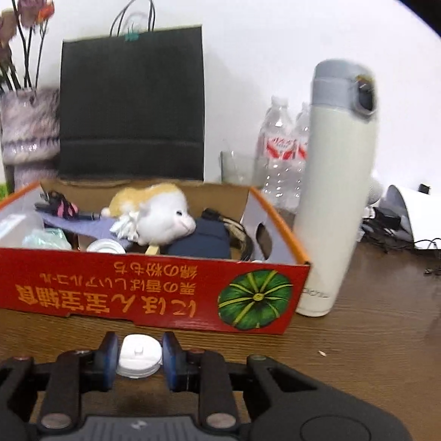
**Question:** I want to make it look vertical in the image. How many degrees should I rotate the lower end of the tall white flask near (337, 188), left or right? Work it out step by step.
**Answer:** Ends: lower (312, 317); upper (334, 59)
Result: Turn it 5 deg right.

